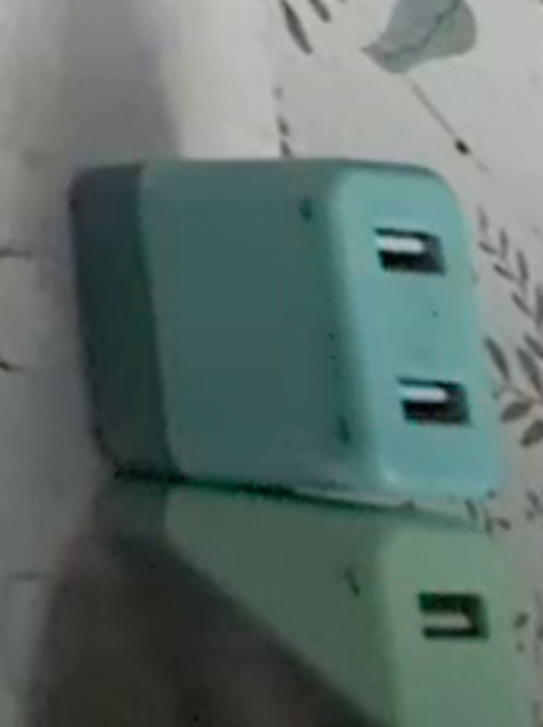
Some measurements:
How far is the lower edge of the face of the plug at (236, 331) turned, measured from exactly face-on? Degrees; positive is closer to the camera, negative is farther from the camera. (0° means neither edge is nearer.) -2
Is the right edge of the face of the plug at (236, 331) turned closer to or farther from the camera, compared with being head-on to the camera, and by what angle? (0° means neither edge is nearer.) 40 degrees closer to the camera
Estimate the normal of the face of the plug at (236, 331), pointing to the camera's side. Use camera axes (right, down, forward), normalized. (-0.63, 0.03, -0.77)
